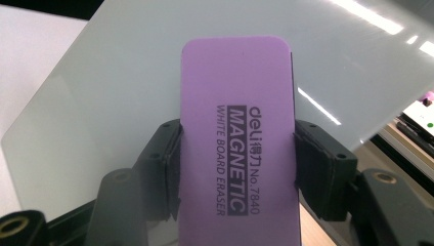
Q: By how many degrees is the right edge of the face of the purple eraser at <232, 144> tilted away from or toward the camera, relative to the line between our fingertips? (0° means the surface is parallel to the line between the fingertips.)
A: 4° toward the camera
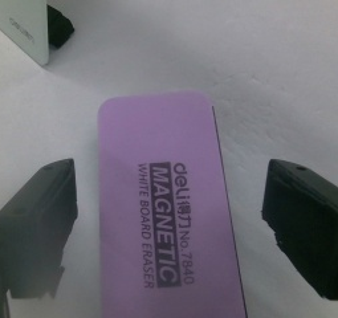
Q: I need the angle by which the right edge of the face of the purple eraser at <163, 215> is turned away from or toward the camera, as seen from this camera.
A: 0°
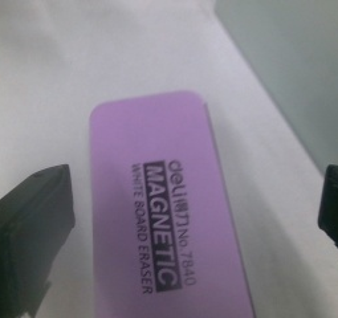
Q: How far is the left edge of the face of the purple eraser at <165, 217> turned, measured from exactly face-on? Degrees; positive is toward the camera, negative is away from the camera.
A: -5
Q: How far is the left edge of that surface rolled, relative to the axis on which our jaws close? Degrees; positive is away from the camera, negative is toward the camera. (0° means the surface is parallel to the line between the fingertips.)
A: 5
